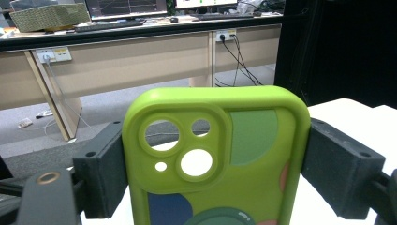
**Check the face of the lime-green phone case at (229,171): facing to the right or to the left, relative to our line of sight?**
Right.

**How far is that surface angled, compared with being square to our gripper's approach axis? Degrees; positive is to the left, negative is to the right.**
-6

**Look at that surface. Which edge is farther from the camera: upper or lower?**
Lower.

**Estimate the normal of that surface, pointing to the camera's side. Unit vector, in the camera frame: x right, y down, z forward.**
x=0.10, y=0.29, z=-0.95

